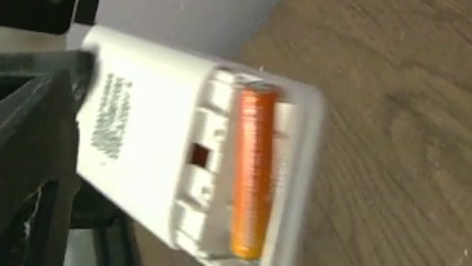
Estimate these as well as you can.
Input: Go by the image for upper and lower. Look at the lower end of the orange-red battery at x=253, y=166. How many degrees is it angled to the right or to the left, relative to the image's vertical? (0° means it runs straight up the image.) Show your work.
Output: Ends: lower x=249, y=259; upper x=256, y=81
Result: 2° to the left
